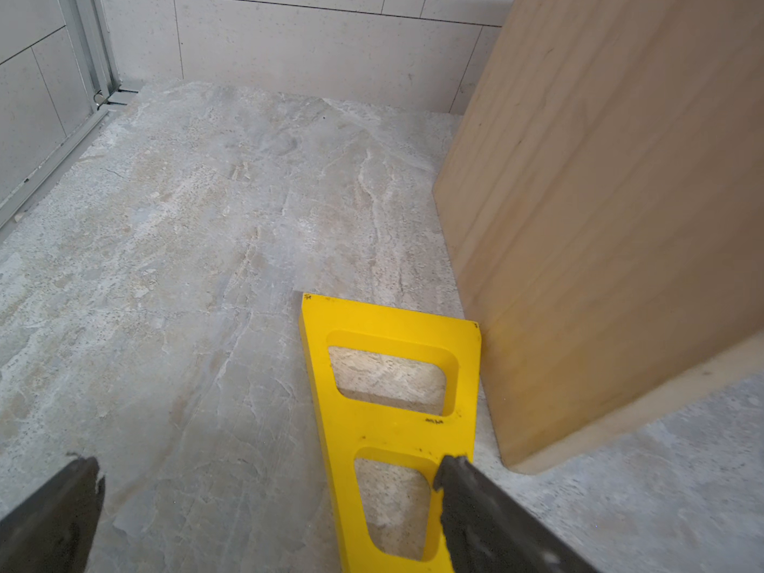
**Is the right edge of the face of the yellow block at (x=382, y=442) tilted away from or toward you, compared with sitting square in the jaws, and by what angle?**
Away by 2°

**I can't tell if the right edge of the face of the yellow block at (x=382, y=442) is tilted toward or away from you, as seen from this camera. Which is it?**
Away

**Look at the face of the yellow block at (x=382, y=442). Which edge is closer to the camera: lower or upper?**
Lower

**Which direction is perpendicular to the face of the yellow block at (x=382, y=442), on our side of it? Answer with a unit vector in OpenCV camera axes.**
[0.25, -0.63, -0.74]

